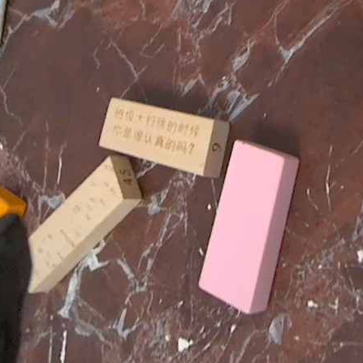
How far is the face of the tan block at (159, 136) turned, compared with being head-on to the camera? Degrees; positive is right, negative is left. -43
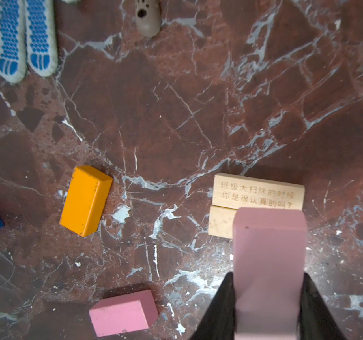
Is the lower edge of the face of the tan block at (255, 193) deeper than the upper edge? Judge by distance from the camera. Yes
